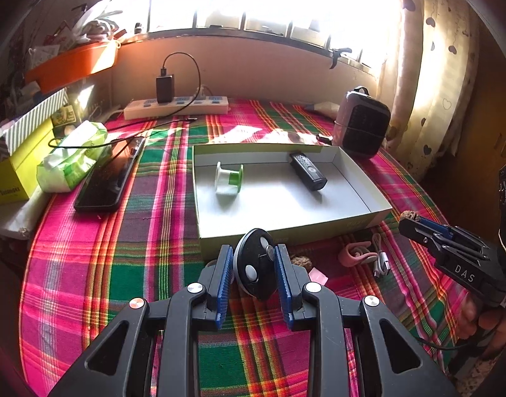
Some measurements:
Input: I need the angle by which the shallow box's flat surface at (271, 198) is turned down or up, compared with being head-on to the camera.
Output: Up by 45°
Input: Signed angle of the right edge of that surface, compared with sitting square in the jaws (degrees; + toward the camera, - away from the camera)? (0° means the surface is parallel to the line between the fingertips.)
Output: -8
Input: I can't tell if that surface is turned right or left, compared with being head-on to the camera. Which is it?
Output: Right
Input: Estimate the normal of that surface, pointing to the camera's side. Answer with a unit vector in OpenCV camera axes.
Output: [0.15, -0.69, -0.71]
